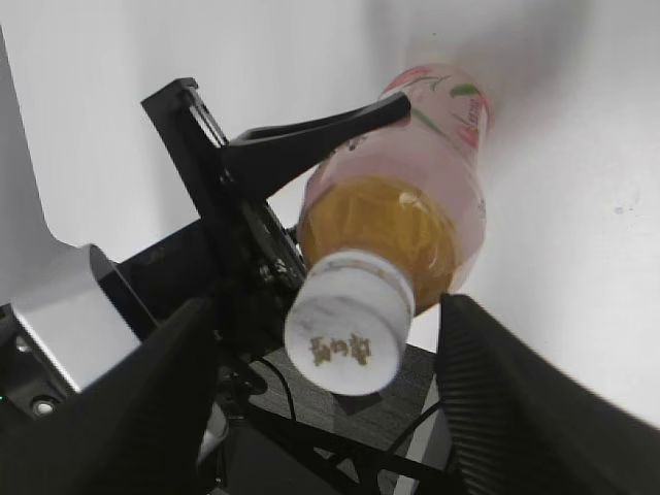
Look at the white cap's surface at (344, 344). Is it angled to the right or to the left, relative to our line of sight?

Left.

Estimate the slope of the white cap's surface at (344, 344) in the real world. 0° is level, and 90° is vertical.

20 deg.

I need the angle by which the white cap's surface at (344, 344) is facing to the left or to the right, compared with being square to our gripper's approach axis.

Left by 18 deg.

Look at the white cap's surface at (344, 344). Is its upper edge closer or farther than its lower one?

Closer.

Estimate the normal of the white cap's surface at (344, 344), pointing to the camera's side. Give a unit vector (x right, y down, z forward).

[-0.29, 0.31, -0.91]

